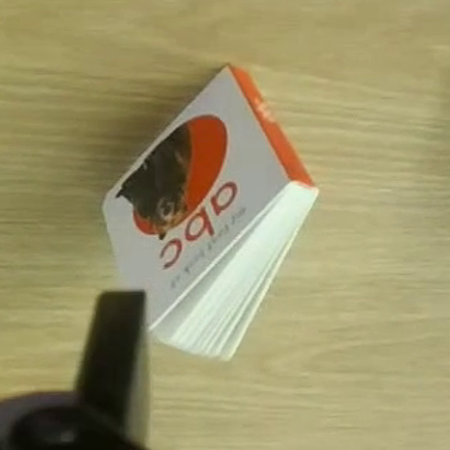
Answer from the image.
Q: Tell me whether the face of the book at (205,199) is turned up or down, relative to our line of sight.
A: Up
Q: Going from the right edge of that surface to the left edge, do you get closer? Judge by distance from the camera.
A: Nope
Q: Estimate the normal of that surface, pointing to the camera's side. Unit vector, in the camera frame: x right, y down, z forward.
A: x=-0.72, y=-0.44, z=-0.54
